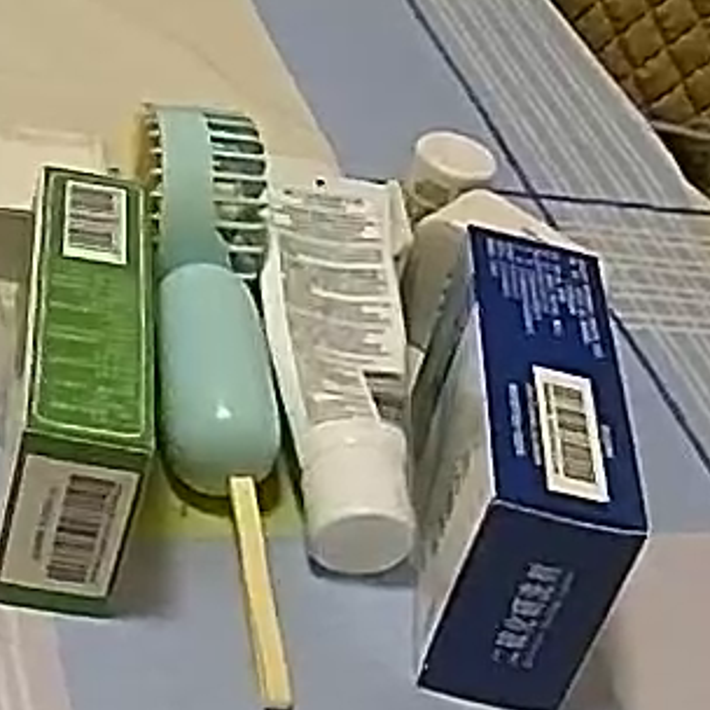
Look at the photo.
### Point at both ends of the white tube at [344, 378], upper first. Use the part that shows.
[331, 178] and [354, 579]

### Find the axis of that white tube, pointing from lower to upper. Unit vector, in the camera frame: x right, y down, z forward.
[-0.04, -0.68, 0.73]

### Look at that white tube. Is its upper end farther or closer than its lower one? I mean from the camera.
Farther.

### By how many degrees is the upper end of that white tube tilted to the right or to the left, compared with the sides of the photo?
Left by 3 degrees.

